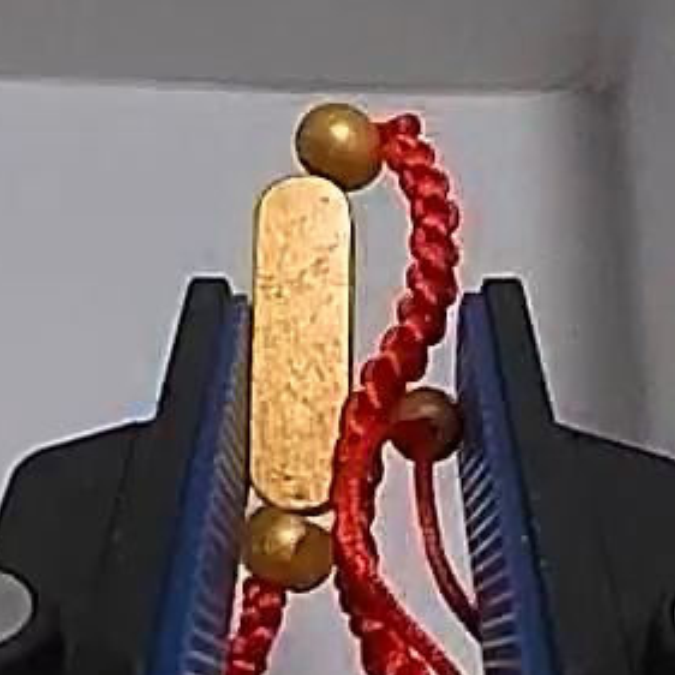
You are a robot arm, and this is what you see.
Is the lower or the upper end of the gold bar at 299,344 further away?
Upper

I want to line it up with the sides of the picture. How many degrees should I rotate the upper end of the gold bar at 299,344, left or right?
Turn it 5 degrees left

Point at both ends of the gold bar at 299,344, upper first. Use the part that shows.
313,176 and 286,512

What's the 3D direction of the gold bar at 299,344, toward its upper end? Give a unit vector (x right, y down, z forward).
(0.07, -0.94, 0.34)

